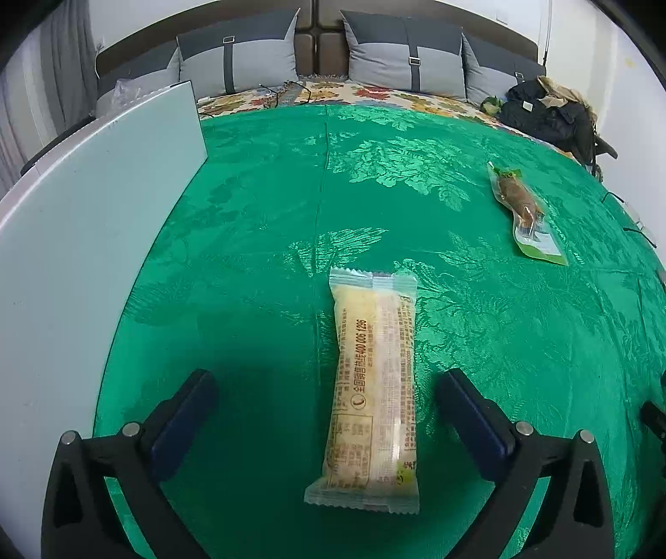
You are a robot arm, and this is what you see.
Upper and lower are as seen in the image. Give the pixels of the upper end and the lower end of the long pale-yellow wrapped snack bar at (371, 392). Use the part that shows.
(375, 268) and (359, 513)
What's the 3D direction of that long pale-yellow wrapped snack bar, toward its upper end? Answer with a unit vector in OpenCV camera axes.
[0.10, -0.77, 0.63]
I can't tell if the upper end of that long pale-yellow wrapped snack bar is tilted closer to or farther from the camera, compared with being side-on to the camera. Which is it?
farther from the camera
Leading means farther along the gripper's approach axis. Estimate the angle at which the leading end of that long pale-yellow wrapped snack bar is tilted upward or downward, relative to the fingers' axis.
upward by 39 degrees
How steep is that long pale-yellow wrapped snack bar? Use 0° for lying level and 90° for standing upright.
0 degrees
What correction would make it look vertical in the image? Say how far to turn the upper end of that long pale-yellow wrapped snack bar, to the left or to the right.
turn it to the left by 4 degrees
